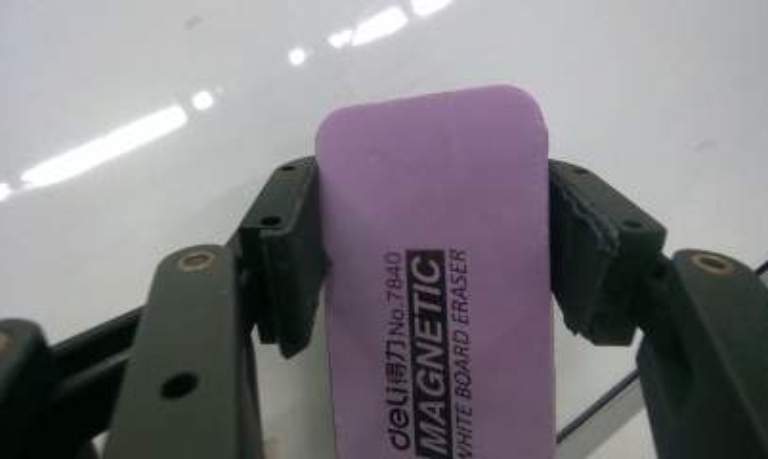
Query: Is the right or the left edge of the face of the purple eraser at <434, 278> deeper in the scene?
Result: The left edge
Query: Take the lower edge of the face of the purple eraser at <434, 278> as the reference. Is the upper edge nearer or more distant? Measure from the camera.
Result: Nearer
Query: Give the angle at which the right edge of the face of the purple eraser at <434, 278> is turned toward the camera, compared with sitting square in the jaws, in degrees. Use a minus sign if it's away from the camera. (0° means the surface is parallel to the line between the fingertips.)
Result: 14
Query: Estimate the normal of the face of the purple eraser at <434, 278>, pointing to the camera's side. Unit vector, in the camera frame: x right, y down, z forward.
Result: [-0.29, 0.07, -0.95]
